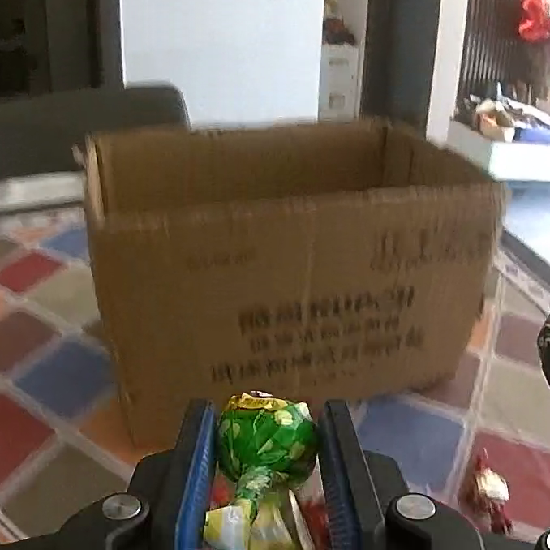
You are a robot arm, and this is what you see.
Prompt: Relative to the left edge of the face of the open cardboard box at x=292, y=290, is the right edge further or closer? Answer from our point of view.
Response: further

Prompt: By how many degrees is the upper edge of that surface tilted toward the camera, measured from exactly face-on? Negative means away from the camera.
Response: 35

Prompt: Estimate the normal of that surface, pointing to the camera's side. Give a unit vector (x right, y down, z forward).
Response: [0.30, 0.52, -0.80]

